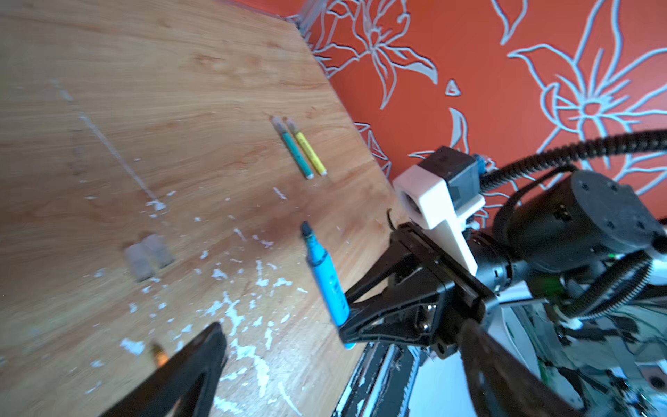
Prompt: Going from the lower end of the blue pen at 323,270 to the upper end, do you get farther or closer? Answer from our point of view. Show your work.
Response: Ends: upper 303,222; lower 345,322
Axis, lower to upper (right, down, forward): [-0.29, -0.82, -0.50]
Result: closer

